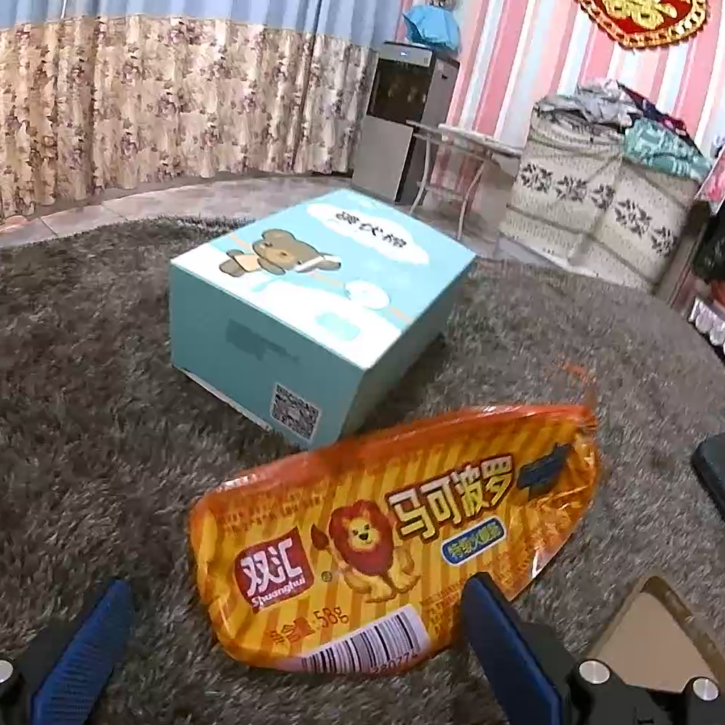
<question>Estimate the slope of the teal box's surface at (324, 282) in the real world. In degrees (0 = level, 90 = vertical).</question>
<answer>5°</answer>
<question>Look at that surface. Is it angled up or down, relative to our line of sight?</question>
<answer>Up</answer>
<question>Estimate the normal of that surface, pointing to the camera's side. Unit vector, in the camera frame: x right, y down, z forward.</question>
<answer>(0.29, -0.71, -0.64)</answer>
